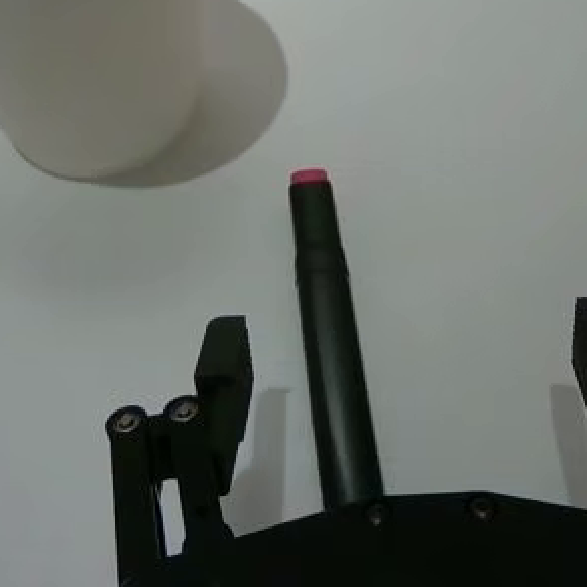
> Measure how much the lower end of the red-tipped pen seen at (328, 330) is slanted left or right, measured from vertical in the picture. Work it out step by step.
Ends: lower (356, 505); upper (303, 170)
Result: 9° right
